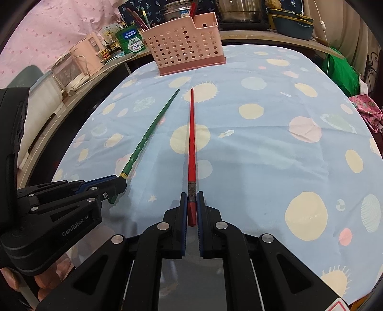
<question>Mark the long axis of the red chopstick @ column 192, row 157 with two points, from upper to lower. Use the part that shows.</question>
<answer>column 192, row 88 and column 192, row 226</answer>
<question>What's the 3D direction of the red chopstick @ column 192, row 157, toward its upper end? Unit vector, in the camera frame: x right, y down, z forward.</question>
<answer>x=0.00, y=-0.75, z=0.66</answer>
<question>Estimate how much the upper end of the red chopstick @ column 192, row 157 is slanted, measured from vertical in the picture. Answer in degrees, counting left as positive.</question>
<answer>0</answer>
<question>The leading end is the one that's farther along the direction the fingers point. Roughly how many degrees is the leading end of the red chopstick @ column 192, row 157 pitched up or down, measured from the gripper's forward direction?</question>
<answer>36° up</answer>
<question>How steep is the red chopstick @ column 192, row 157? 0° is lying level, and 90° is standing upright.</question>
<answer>5°</answer>
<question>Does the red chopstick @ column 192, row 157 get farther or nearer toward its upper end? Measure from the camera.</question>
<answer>farther</answer>
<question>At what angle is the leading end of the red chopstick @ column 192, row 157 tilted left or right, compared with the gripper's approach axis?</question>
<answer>0°</answer>
